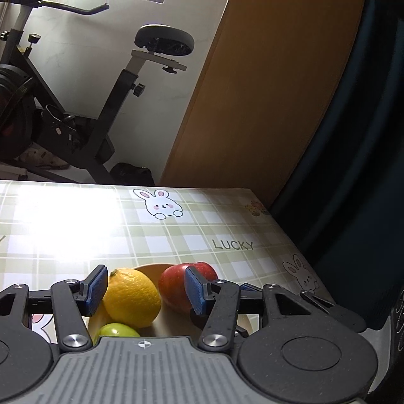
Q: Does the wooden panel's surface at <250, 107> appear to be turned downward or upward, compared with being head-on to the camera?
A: down
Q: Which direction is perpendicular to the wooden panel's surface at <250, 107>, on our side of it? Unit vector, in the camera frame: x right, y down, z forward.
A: (-0.01, 0.55, -0.83)
